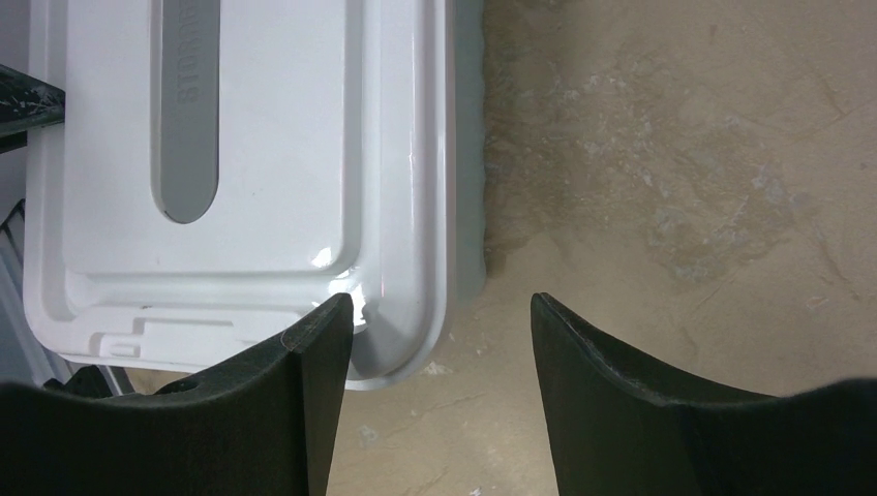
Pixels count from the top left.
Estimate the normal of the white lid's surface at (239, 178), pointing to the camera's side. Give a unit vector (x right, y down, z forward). x=-0.35, y=-0.06, z=-0.94
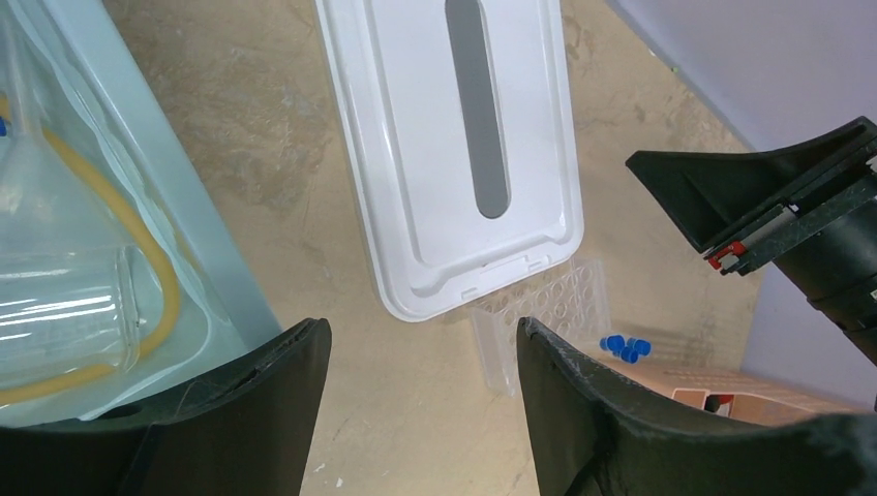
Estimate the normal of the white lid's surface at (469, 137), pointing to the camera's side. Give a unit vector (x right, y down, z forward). x=0.56, y=0.10, z=-0.82
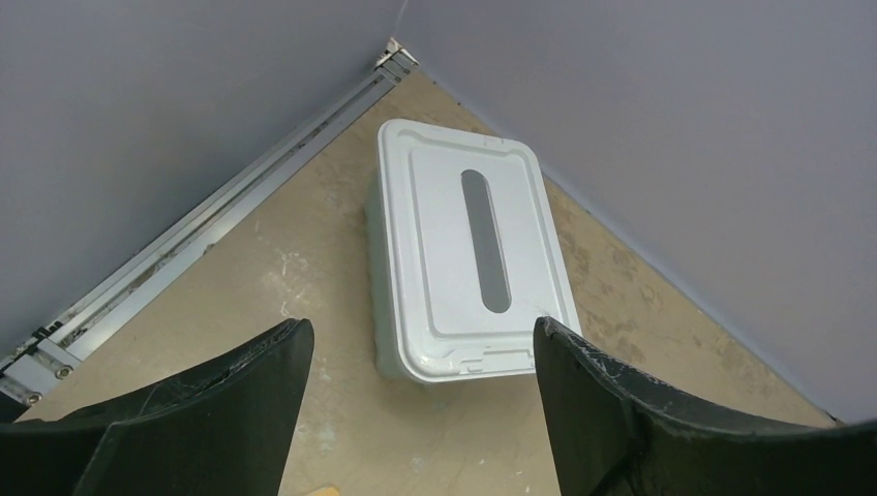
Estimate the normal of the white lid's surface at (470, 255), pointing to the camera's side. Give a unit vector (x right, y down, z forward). x=0.44, y=-0.40, z=-0.80
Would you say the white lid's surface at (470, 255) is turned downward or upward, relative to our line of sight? Upward
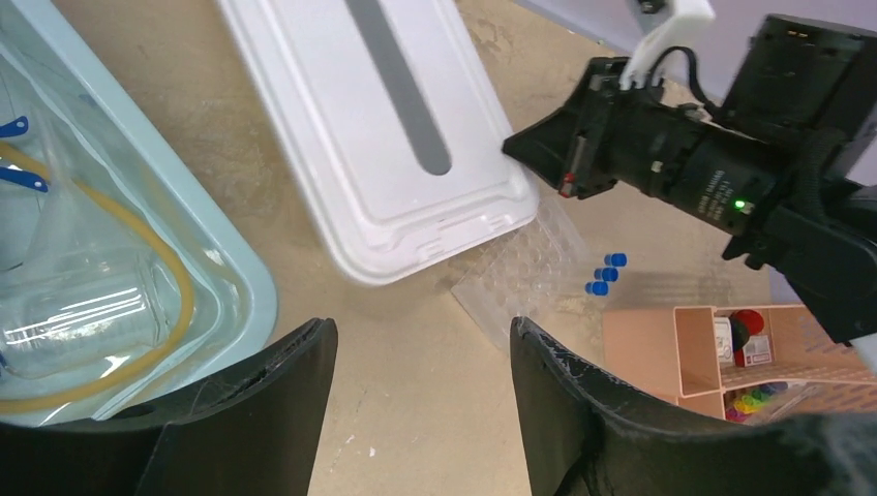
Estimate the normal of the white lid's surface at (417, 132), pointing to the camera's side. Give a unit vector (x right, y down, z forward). x=0.50, y=-0.29, z=-0.82
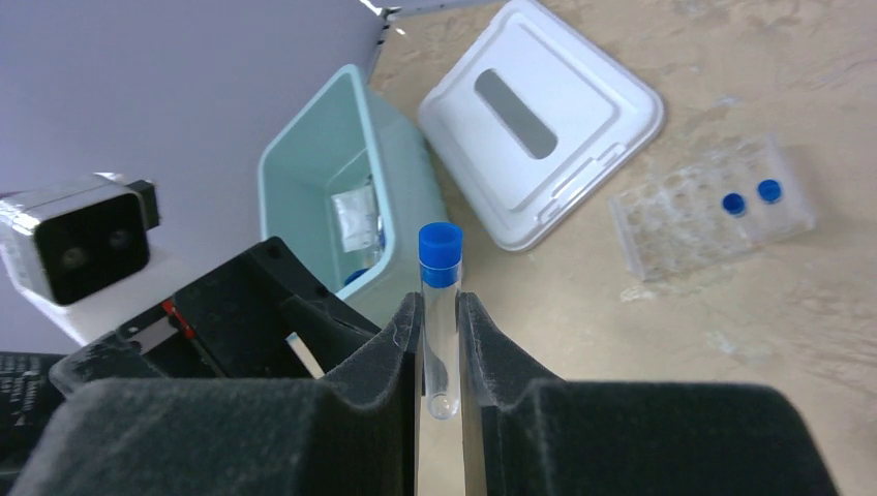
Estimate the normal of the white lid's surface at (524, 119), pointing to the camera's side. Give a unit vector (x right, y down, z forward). x=-0.63, y=-0.26, z=-0.73
